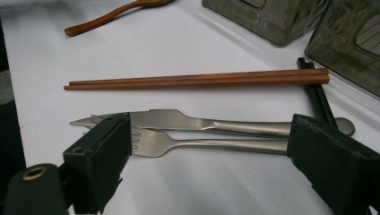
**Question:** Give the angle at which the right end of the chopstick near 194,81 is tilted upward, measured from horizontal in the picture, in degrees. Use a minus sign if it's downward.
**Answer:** 2

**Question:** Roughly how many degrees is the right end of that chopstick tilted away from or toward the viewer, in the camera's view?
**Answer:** Toward the viewer by 10°

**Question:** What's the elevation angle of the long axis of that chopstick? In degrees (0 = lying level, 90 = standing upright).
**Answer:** 3°

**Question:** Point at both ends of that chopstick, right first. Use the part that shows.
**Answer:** 329,75 and 63,87

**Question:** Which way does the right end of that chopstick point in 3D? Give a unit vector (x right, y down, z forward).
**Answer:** x=0.99, y=-0.02, z=-0.15

